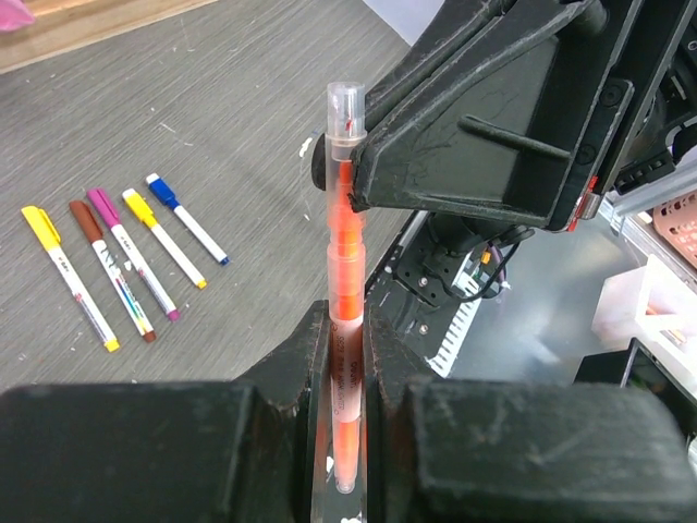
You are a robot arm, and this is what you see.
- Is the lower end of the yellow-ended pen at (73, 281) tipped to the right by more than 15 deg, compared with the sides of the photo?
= Yep
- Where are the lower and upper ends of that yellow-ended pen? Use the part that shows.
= (115, 350) and (28, 206)
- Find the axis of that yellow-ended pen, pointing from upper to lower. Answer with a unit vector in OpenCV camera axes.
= [0.55, 0.84, -0.06]
